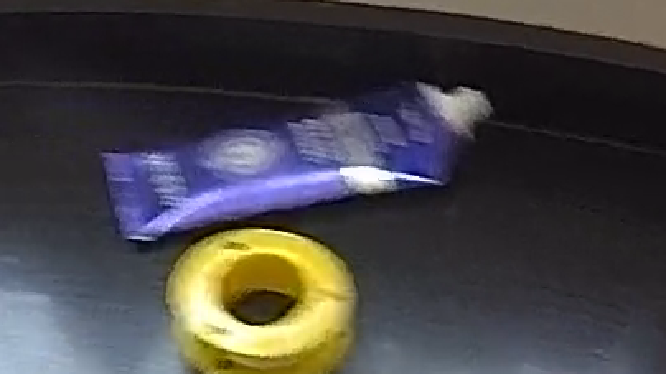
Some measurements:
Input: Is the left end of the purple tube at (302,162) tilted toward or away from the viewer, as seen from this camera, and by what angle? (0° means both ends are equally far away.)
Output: Toward by 11°
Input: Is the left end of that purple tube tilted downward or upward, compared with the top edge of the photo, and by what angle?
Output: Down by 13°
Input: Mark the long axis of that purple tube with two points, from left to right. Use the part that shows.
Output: (111,208) and (492,121)
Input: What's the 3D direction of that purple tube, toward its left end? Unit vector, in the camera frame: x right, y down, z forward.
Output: [-0.95, 0.23, -0.21]
